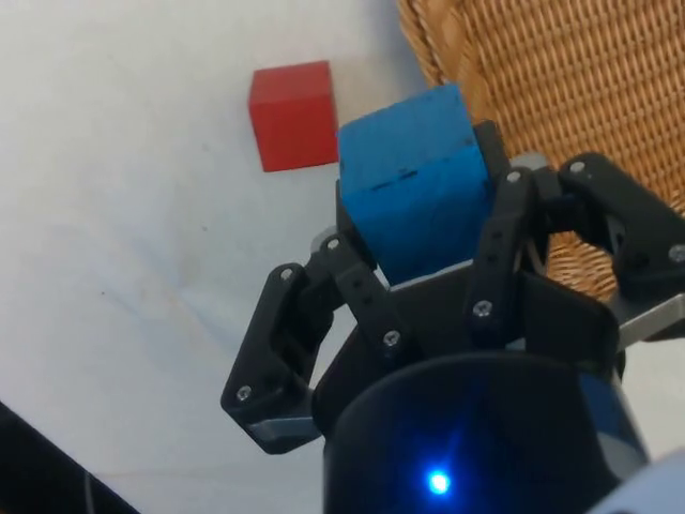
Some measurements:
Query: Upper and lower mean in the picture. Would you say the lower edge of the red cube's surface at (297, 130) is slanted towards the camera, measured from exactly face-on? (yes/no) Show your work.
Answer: Normal (right, down, forward): x=0.02, y=0.62, z=-0.78
Result: no
